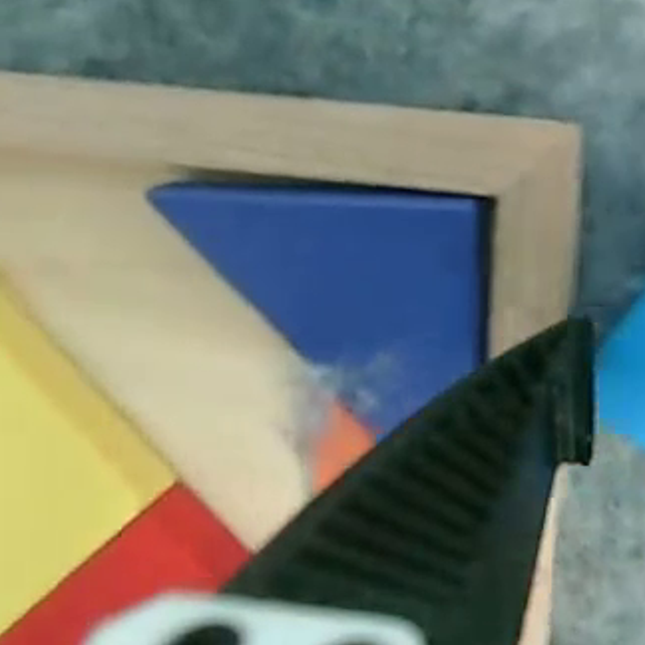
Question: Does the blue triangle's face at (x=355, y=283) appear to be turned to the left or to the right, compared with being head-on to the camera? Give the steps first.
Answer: Normal (right, down, forward): [-0.44, 0.31, -0.85]
Result: left

